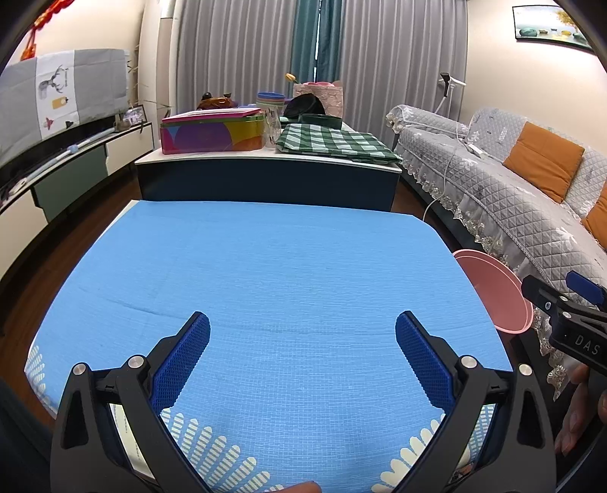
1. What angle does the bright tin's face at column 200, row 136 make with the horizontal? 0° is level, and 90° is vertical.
89 deg
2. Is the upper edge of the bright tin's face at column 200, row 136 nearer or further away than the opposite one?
Nearer
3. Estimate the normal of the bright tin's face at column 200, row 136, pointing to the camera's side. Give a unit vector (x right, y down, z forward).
(-0.03, 0.61, -0.80)
